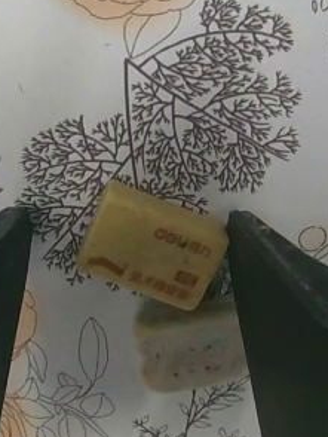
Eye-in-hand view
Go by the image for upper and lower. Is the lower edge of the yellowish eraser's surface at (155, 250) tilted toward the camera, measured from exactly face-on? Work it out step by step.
Normal (right, down, forward): (0.10, 0.37, -0.92)
Result: no

